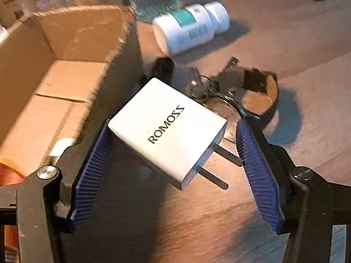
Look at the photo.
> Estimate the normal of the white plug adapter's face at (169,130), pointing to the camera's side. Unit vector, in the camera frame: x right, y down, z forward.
x=-0.05, y=-0.40, z=-0.91
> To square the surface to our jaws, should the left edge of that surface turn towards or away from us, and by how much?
Turn it 4° towards us.
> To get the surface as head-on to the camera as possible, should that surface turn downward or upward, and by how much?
Turn it 24° downward.
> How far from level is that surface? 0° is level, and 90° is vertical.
9°.
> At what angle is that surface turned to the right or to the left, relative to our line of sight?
4° to the left.
